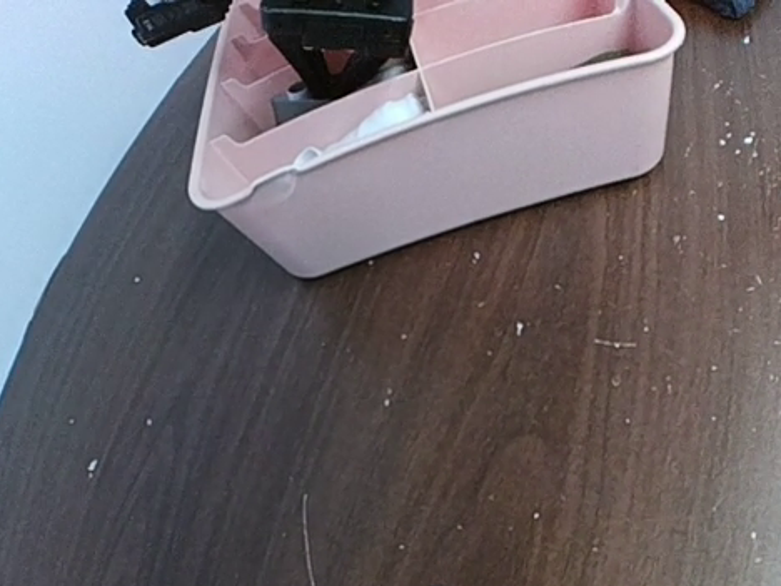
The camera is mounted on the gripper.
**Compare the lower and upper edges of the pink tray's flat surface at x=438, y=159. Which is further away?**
the lower edge

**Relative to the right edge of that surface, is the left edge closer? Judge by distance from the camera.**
yes

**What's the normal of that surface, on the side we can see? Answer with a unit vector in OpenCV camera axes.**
x=0.16, y=0.84, z=-0.52

